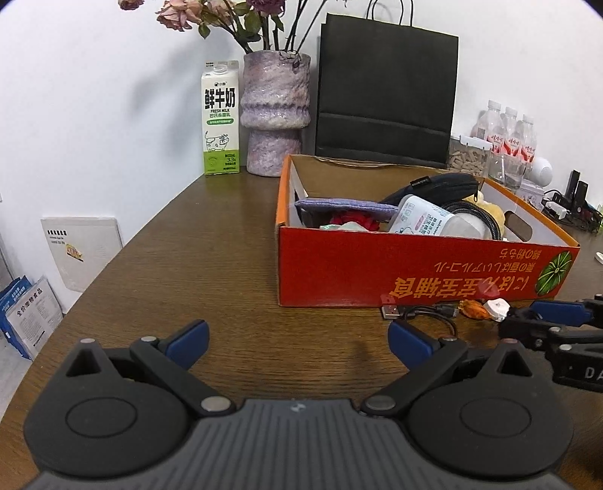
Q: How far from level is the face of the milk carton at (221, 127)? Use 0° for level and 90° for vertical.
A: 89°
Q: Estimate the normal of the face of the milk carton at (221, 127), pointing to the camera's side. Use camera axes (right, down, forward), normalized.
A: [0.21, 0.48, -0.85]
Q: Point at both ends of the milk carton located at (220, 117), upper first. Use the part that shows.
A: (219, 61) and (222, 173)
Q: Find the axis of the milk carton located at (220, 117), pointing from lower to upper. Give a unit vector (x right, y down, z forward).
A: [0.03, -0.87, -0.48]
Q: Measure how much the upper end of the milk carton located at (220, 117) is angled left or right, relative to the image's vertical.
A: 2° left
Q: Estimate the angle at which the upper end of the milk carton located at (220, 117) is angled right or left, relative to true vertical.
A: 0°
